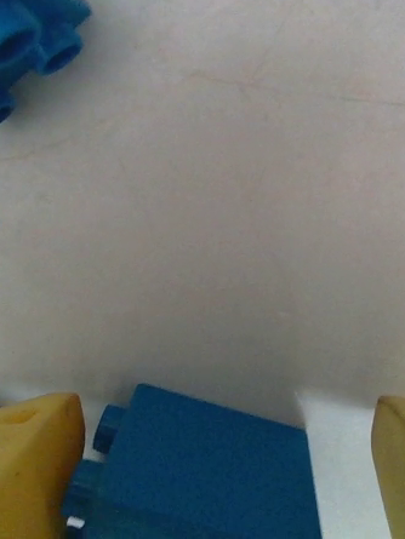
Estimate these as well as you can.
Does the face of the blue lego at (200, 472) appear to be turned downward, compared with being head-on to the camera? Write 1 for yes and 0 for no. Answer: 0
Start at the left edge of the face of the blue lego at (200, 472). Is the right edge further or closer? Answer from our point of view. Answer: Further
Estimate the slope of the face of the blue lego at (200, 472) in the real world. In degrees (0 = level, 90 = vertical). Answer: 87°
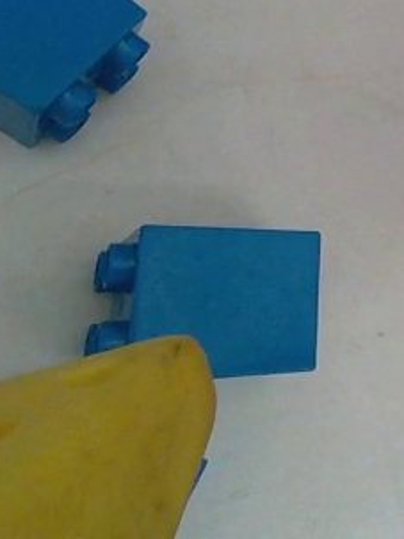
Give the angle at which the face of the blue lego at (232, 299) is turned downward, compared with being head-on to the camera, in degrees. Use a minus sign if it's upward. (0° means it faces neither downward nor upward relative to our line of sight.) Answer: -1
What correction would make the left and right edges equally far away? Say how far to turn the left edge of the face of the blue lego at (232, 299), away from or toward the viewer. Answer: Turn it away from the viewer by 14°
